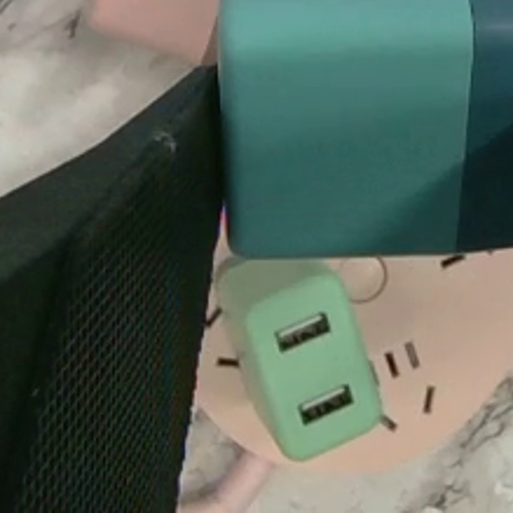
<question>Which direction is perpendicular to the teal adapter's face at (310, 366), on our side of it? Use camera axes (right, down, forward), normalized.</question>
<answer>x=0.15, y=0.21, z=-0.97</answer>
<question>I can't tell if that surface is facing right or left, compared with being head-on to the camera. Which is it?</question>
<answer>right</answer>
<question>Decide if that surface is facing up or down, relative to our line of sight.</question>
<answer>down</answer>
